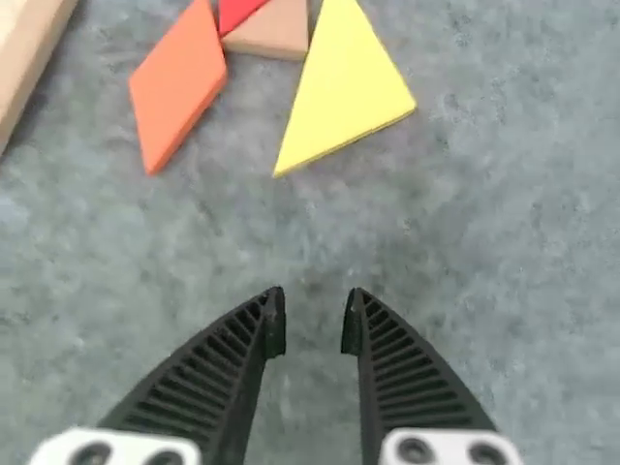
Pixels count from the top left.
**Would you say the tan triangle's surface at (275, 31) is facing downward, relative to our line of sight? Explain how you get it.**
Normal (right, down, forward): [0.34, -0.16, -0.93]
Result: No.

